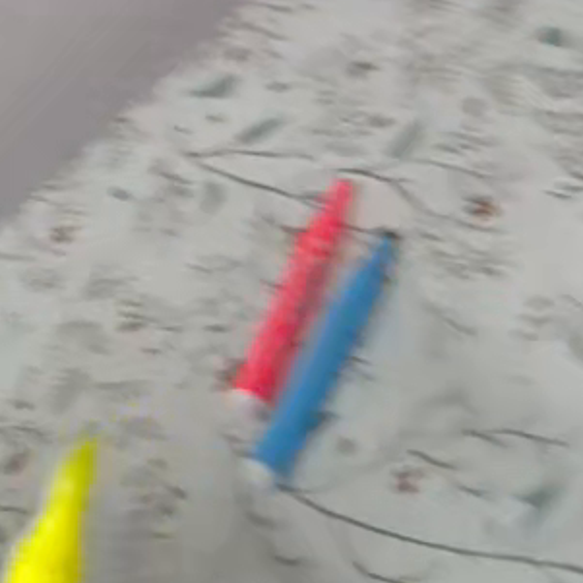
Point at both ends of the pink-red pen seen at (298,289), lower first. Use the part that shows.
(249,399) and (348,180)

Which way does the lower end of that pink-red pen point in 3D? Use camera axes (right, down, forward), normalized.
(-0.37, 0.76, -0.53)

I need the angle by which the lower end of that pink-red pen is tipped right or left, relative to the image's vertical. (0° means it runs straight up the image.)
left by 24 degrees

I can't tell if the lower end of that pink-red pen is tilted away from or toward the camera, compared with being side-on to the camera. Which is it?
toward

